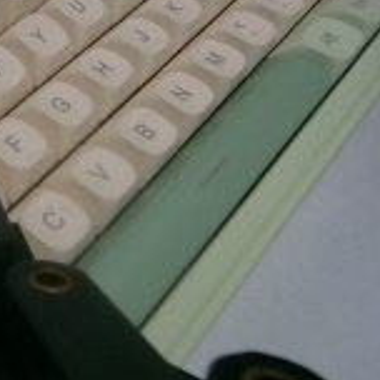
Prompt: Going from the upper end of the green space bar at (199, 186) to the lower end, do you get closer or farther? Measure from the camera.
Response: Closer

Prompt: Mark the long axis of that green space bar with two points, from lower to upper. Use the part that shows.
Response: (103, 299) and (311, 54)

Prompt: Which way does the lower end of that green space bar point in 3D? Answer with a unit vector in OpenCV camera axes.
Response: [-0.45, 0.59, -0.67]

